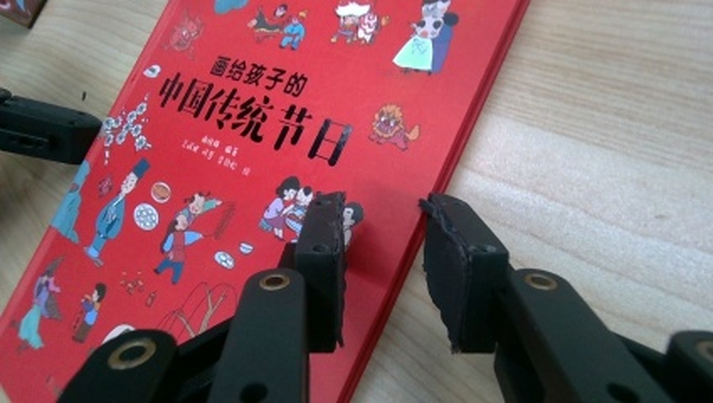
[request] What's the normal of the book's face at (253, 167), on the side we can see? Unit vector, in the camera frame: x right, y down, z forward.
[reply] (-0.39, -0.26, -0.89)
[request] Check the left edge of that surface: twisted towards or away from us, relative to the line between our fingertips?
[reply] Away from us.
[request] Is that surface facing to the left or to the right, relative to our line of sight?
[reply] To the left.
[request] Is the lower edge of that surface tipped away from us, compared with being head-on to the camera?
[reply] No.
